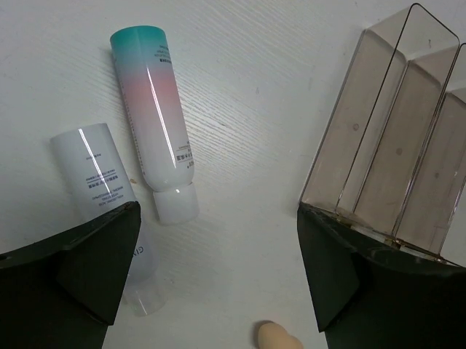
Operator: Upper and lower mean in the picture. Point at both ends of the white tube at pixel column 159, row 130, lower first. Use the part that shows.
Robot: column 182, row 222 and column 133, row 27
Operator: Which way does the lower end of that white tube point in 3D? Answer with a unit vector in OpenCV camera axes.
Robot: x=0.21, y=0.96, z=0.18
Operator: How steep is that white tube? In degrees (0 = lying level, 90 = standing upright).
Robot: 2°
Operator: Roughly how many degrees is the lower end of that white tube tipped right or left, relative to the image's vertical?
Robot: 14° right
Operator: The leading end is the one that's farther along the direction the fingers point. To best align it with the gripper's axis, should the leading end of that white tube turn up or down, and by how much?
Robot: Turn it 50° down
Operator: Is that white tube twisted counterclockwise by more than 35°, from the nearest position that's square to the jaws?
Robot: No
